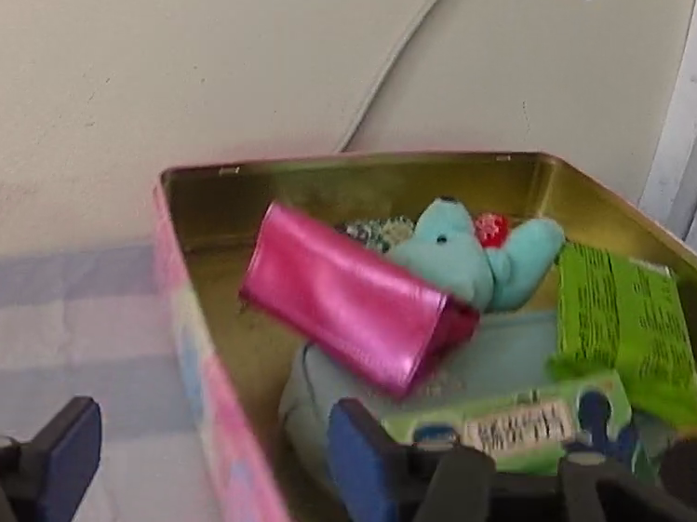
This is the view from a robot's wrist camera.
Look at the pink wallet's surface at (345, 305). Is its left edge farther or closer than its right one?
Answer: Farther
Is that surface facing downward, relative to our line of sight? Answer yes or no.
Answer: Yes
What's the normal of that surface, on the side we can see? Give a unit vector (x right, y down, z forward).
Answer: (-0.51, 0.11, -0.85)
